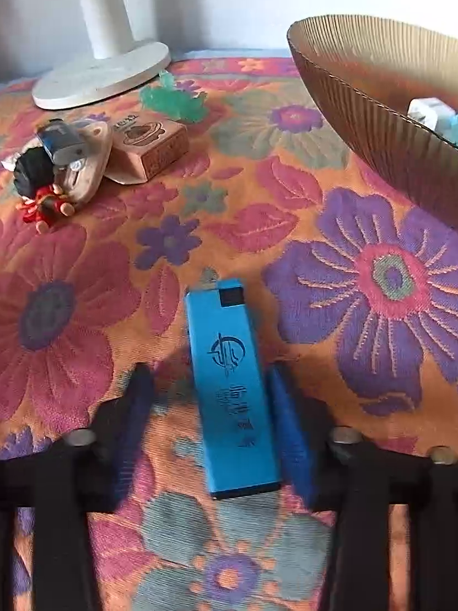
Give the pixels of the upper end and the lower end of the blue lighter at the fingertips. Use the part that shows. (214, 281) and (246, 495)
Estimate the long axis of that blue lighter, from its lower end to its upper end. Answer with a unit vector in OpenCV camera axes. (-0.15, -0.84, 0.52)
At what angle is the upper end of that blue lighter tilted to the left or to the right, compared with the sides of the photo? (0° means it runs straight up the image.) 9 deg to the left.
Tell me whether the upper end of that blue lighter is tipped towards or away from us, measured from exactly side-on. Away from us.
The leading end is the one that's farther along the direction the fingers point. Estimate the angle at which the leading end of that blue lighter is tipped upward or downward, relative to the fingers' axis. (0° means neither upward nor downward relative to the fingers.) 39 deg upward.
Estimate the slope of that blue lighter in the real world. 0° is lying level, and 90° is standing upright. 2 deg.
